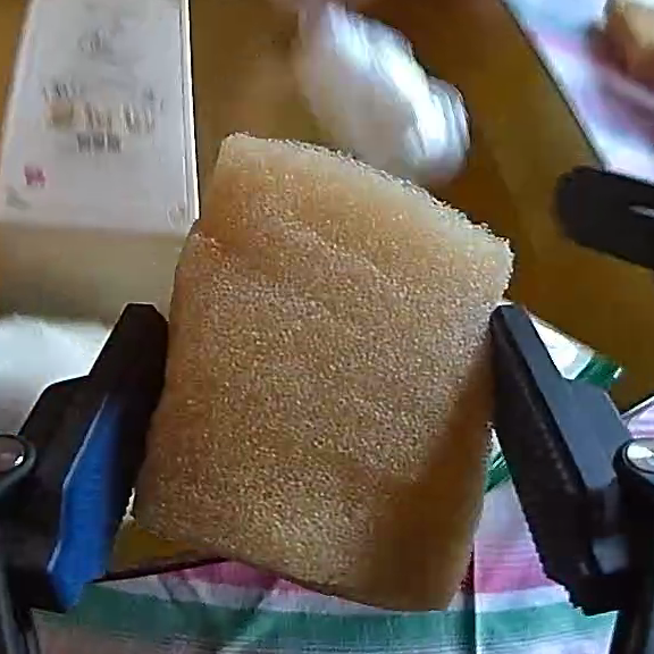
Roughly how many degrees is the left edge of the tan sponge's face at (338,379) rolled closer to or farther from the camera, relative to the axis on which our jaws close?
13 deg closer to the camera

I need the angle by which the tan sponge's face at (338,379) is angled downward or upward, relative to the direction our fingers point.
42 deg upward

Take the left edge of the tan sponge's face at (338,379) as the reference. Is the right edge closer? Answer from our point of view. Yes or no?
no

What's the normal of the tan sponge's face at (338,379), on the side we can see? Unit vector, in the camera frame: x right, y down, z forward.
(0.24, -0.19, -0.95)

